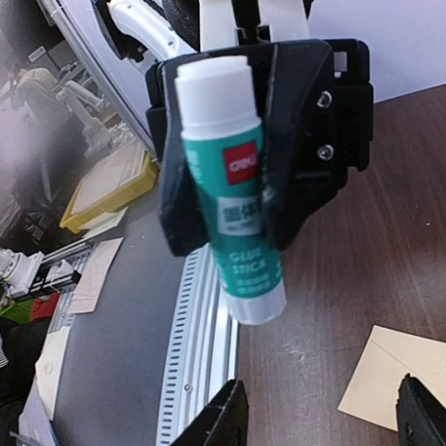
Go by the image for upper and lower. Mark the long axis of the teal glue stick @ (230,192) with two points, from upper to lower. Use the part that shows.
(212,58) and (257,324)

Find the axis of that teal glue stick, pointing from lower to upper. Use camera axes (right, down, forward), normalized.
x=-0.18, y=-0.87, z=-0.45

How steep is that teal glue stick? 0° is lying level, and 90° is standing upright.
65 deg

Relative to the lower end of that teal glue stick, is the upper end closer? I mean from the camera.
yes

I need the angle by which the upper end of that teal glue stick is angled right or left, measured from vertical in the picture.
10 deg left

